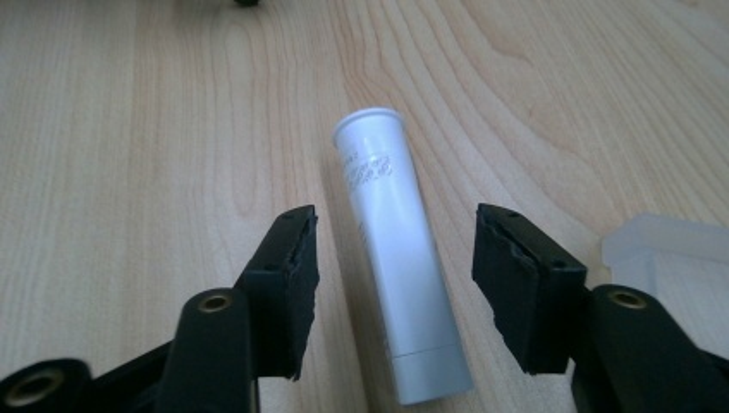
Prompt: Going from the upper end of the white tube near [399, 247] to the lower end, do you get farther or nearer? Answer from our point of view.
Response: Nearer.

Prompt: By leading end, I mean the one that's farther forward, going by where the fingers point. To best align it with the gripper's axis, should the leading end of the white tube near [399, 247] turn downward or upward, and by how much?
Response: Turn it downward by 50 deg.

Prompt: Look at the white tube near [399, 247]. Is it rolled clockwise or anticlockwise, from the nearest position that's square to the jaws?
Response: Anticlockwise.

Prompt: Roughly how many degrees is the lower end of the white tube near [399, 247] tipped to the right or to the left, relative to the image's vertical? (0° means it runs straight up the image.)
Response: To the right by 15 deg.

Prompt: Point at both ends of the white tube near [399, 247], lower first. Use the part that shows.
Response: [438, 398] and [363, 109]

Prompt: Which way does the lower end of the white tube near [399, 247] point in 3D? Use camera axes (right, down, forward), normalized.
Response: (0.21, 0.91, -0.36)

